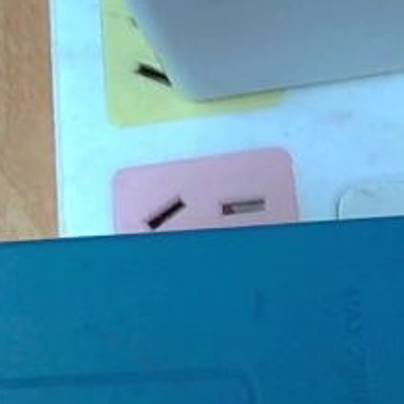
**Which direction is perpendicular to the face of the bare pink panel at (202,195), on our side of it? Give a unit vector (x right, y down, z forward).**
(-0.17, -0.25, -0.95)

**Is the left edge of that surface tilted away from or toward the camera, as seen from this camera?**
Away

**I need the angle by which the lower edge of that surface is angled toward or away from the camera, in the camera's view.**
Toward by 15 degrees

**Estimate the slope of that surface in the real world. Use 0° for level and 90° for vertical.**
1 degree

